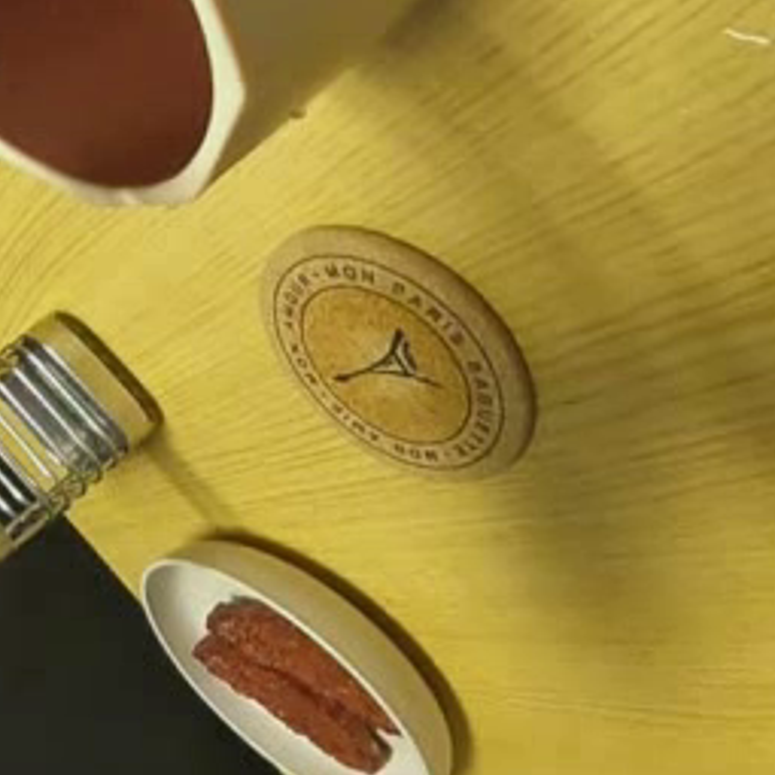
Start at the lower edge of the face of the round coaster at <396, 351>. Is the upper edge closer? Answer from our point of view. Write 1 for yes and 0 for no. 1
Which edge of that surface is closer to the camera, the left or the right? Right
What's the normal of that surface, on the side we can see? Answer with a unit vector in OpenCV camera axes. (-0.57, 0.59, -0.57)
